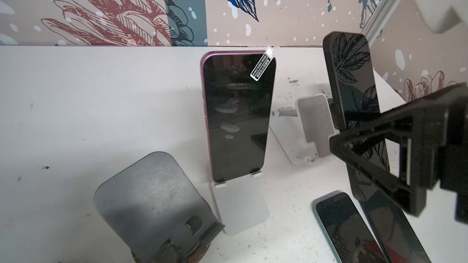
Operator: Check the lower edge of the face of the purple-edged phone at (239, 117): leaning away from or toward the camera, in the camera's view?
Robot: Away.
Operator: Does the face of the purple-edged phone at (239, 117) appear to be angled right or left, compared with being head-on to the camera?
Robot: Right.
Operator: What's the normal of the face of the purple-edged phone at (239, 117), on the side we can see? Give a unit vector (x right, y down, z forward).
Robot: [0.33, 0.54, -0.77]
